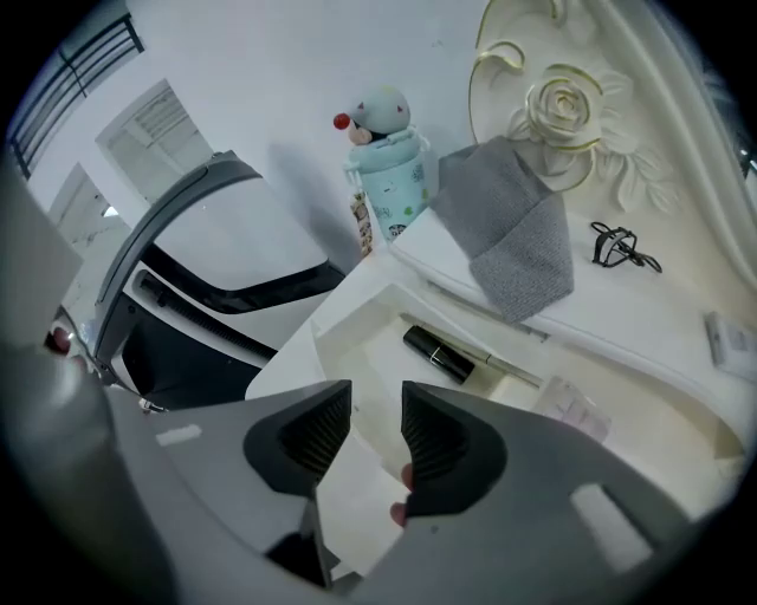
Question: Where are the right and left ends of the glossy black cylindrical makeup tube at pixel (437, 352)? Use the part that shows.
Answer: (470, 374) and (407, 330)

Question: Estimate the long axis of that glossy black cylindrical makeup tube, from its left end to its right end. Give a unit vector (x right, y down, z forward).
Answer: [0.69, 0.48, -0.54]

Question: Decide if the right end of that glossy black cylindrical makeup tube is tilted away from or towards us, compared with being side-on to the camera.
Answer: Towards us.

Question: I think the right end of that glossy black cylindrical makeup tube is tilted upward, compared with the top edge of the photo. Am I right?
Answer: No.

